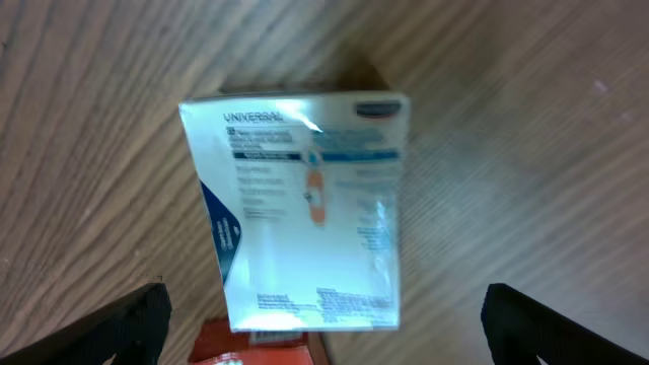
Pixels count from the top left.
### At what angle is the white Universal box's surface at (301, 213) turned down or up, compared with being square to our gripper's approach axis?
0°.

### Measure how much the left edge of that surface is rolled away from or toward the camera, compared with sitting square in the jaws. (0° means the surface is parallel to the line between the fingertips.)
Away by 7°.

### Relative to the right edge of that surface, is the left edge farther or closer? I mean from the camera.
Farther.

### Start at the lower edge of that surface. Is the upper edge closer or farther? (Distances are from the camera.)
Closer.

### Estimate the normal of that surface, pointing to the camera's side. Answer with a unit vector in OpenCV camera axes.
x=-0.12, y=0.42, z=-0.90

